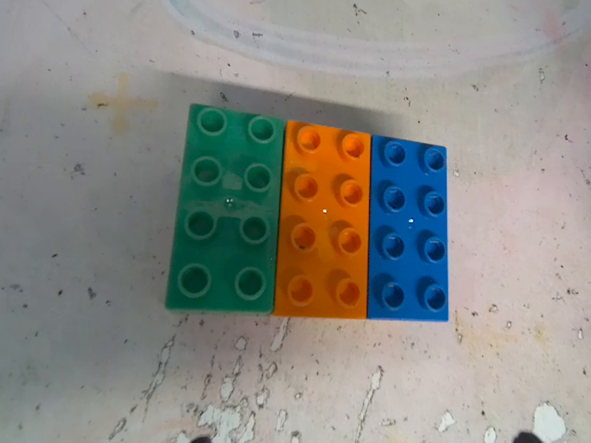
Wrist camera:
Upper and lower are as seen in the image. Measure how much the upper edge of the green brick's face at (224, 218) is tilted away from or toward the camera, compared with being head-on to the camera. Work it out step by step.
Normal (right, down, forward): x=0.19, y=-0.23, z=-0.95
Result: away by 14 deg
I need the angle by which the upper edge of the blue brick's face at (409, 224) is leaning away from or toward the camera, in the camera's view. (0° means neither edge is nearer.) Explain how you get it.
Normal (right, down, forward): x=0.17, y=-0.16, z=-0.97
Result: away by 10 deg
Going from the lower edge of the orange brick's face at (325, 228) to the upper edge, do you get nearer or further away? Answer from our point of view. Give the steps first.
Normal (right, down, forward): x=0.17, y=-0.17, z=-0.97
Result: further away
